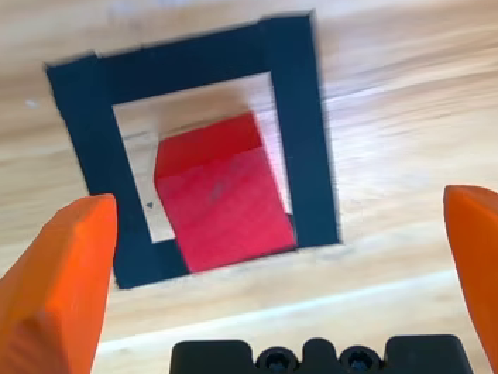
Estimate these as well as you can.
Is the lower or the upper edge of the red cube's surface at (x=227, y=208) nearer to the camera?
the upper edge
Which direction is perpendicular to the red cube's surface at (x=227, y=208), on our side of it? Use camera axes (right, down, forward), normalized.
[0.10, 0.46, -0.88]
